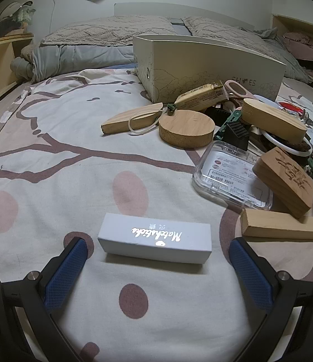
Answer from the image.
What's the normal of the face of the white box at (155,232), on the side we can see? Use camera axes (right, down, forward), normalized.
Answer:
x=0.00, y=-0.75, z=-0.67
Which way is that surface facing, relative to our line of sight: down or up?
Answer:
up
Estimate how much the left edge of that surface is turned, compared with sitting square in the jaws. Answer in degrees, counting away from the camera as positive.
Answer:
1
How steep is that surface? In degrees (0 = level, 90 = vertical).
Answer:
5°
